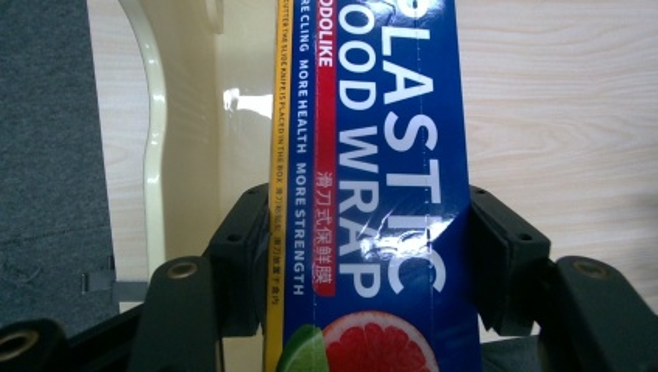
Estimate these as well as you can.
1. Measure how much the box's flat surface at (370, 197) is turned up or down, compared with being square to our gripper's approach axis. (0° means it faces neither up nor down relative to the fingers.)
30 deg up
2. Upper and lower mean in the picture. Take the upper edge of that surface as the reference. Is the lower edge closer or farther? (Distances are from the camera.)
closer
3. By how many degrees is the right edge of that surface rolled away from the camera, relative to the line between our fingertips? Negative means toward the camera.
4
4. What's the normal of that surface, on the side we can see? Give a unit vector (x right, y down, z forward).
(0.07, -0.22, -0.97)
